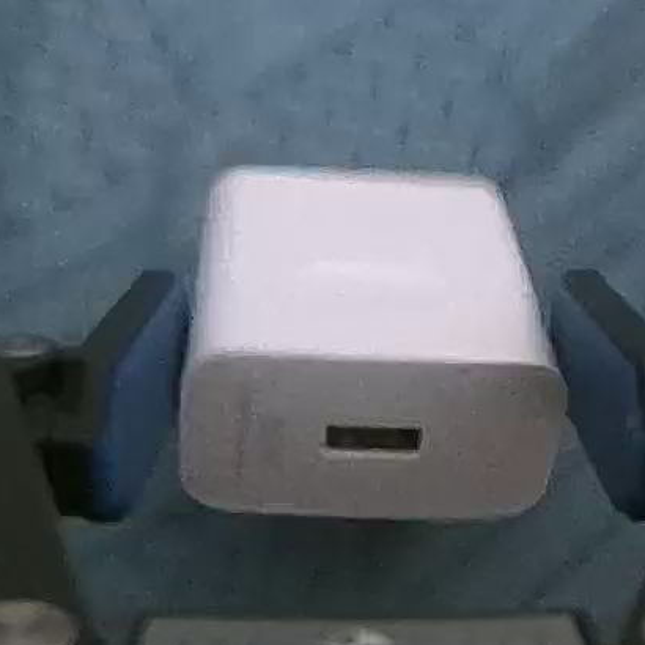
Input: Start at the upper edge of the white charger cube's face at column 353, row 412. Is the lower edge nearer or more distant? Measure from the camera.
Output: More distant.
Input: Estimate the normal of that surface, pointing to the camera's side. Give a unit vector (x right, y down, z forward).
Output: x=-0.01, y=0.48, z=-0.88
